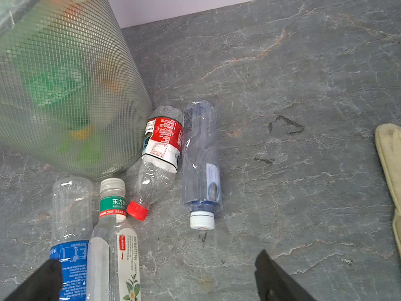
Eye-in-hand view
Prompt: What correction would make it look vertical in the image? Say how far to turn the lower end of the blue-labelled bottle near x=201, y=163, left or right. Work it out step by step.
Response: Ends: lower x=202, y=229; upper x=200, y=100
Result: turn it left by 1°

